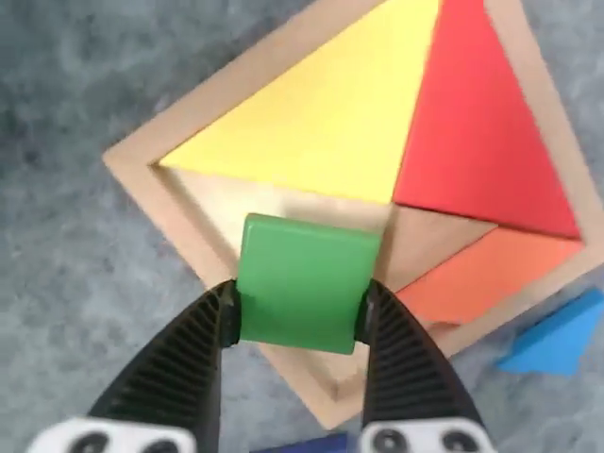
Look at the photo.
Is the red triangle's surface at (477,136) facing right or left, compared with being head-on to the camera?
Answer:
right
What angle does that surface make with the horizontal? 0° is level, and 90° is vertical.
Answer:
2 deg
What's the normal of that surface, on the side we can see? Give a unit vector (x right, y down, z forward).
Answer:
(0.11, 0.28, -0.95)
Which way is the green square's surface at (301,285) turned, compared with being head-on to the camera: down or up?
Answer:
down
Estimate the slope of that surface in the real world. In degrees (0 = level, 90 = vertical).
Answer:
5 deg
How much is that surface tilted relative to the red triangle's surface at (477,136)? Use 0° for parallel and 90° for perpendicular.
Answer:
6 deg
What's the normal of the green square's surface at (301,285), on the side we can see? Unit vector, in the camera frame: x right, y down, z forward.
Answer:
(0.01, 0.32, -0.95)
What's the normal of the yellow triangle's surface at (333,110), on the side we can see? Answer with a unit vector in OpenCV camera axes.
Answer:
(0.09, 0.29, -0.95)
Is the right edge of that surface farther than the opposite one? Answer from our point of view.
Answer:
yes
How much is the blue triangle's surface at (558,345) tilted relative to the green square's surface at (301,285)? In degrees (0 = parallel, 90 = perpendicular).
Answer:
6 deg
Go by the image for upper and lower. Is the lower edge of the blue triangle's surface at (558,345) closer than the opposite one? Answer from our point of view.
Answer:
no
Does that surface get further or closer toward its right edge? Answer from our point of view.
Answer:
further
